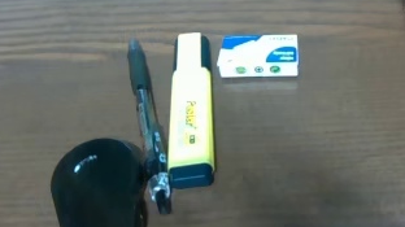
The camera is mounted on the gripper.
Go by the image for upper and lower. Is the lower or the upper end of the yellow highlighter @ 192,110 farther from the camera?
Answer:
upper
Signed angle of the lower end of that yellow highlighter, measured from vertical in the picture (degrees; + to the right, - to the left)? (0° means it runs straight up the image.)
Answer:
0
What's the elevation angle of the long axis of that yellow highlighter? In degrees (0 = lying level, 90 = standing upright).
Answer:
1°
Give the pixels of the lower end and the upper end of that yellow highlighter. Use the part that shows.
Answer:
192,188 and 193,32
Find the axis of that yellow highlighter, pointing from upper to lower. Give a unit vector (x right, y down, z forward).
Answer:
(0.01, 0.79, -0.62)
